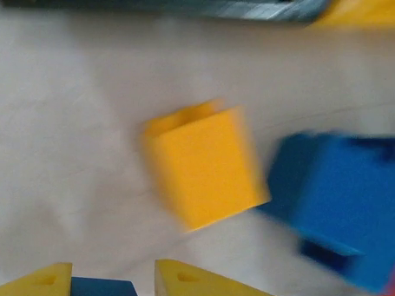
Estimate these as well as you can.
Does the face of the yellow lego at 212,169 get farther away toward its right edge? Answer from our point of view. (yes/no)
Yes
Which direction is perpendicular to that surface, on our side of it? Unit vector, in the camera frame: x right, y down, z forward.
[0.33, 0.04, -0.94]
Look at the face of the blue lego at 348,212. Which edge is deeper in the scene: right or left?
Right
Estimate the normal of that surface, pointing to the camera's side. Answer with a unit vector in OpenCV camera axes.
[0.35, 0.05, -0.93]
